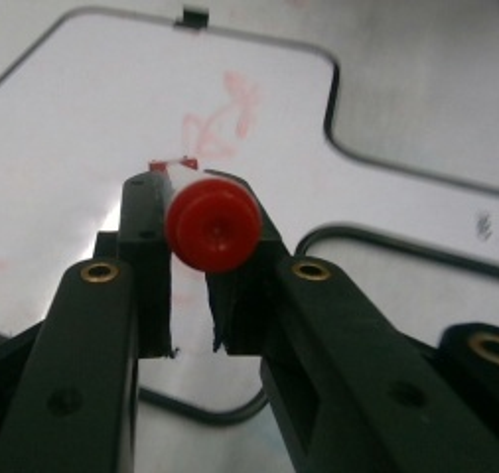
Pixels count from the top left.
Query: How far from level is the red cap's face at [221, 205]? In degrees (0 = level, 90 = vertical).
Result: 53°
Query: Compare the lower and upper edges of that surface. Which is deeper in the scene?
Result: lower
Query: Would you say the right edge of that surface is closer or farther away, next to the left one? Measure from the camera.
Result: farther away
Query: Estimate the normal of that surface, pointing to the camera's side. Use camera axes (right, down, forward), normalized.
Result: [0.25, 0.28, -0.93]
